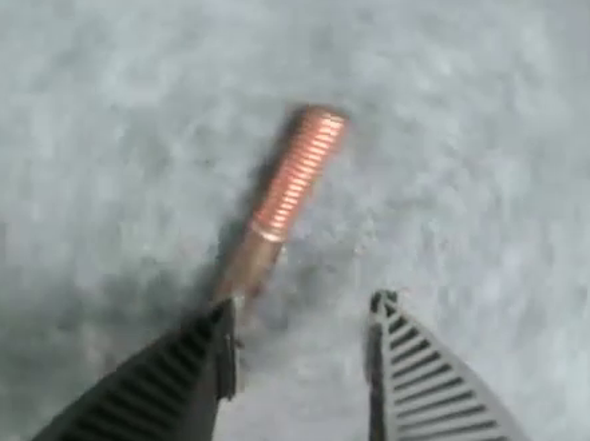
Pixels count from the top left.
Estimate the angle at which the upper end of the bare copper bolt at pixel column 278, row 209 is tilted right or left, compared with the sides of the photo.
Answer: Right by 26 degrees.
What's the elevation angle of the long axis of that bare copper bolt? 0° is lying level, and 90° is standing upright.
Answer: 1 degree.
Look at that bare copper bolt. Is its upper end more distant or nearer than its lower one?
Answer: Nearer.
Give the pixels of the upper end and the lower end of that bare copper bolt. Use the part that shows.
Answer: column 328, row 108 and column 228, row 310
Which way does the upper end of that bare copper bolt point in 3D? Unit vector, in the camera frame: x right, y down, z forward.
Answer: (0.43, -0.85, -0.31)
